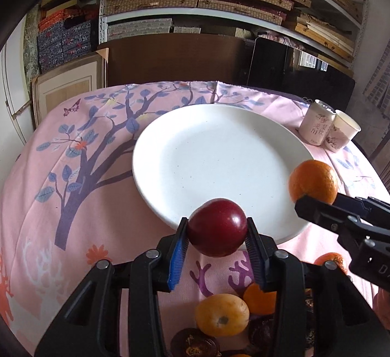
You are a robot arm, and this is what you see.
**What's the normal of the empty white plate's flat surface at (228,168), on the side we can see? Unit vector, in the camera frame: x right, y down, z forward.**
(0.07, -0.63, -0.77)

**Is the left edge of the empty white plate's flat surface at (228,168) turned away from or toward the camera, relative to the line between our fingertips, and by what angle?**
toward the camera by 8°

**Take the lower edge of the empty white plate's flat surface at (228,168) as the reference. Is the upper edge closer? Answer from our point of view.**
no

